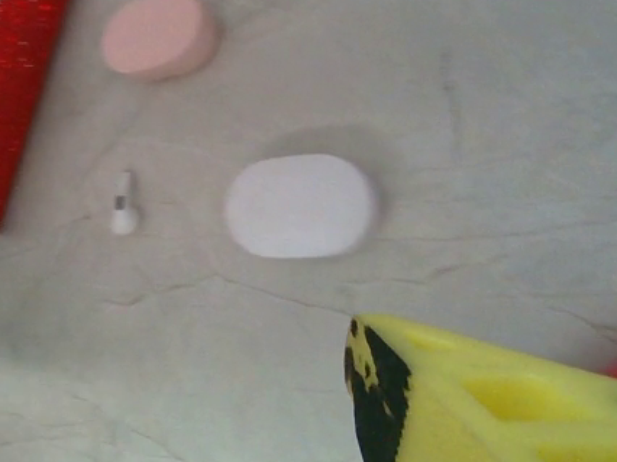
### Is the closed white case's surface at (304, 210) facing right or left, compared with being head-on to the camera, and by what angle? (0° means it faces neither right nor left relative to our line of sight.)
Left by 19°.

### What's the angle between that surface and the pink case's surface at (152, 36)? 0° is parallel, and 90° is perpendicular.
0°.

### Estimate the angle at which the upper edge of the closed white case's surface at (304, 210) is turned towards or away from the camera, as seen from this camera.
Away by 5°.

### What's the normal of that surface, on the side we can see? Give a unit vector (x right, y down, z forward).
x=-0.31, y=-0.06, z=-0.95

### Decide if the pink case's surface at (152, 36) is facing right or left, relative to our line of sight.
Left.

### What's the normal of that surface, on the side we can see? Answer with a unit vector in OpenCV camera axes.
x=-0.31, y=-0.05, z=-0.95

